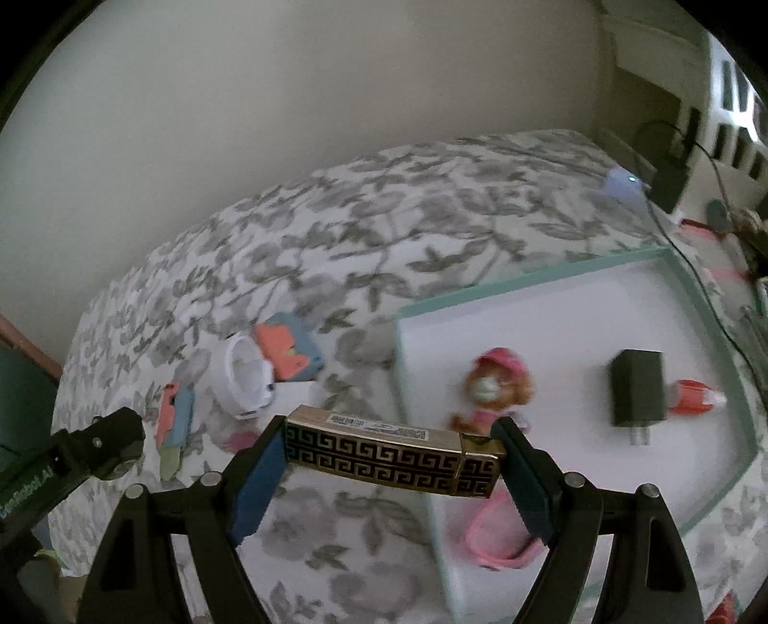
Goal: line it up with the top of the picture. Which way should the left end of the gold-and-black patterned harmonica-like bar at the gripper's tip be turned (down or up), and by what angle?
turn it 11° down
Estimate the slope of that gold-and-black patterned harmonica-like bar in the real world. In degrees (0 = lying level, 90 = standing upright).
9°
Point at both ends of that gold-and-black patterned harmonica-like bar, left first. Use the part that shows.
[284, 429] and [503, 471]
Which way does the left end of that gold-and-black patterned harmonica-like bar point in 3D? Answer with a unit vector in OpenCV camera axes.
[-0.97, -0.14, 0.18]
